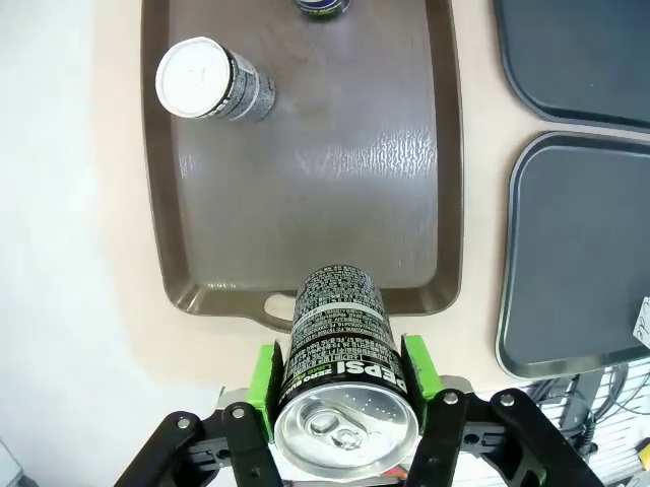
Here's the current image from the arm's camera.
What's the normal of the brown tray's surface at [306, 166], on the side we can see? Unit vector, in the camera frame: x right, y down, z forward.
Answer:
(-0.11, 0.26, -0.96)
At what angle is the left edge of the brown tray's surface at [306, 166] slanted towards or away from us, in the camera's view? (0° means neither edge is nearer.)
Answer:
away by 9 deg
